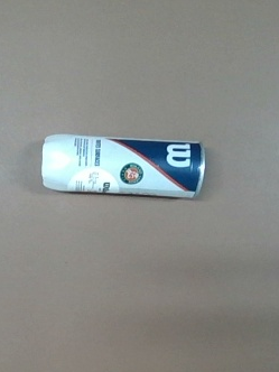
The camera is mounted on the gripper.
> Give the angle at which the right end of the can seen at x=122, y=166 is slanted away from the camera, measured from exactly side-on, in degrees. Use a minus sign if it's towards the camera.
4
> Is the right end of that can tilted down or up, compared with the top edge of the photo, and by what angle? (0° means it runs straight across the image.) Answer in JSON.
{"direction": "down", "degrees": 3}
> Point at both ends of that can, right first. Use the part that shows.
x=204, y=170 and x=42, y=162
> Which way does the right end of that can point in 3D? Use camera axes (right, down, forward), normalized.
(0.99, 0.06, 0.10)
